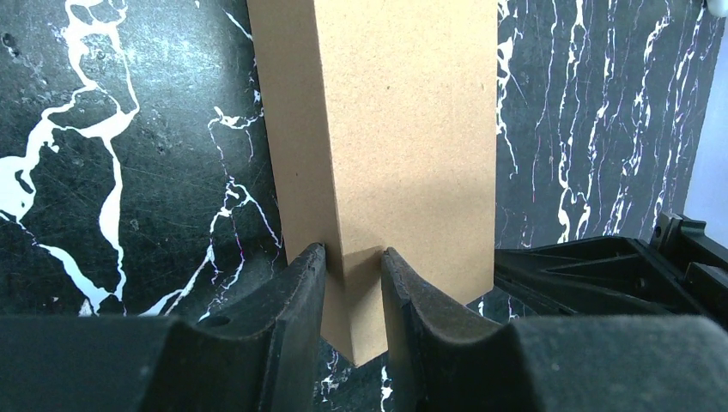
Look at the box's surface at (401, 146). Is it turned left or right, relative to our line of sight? Right
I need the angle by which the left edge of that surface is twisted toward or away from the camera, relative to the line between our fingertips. Toward by 34 degrees
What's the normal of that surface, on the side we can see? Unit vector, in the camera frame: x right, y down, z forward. [0.57, 0.20, -0.80]
